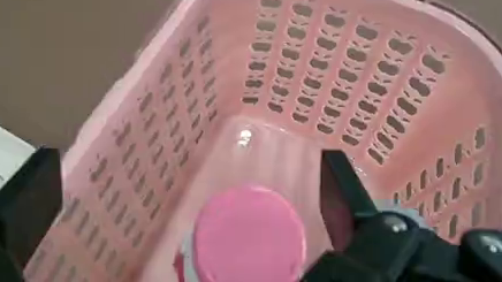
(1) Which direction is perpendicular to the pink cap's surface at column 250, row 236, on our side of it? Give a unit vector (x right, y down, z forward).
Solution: x=0.12, y=-0.55, z=-0.83
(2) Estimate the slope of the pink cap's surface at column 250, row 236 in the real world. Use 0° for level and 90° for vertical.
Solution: 8 deg
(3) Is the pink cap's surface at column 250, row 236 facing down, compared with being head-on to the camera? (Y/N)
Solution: N
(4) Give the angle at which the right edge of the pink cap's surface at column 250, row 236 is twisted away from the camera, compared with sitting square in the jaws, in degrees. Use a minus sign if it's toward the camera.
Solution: 5
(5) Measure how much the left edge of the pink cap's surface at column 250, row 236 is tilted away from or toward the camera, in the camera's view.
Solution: toward by 7 deg
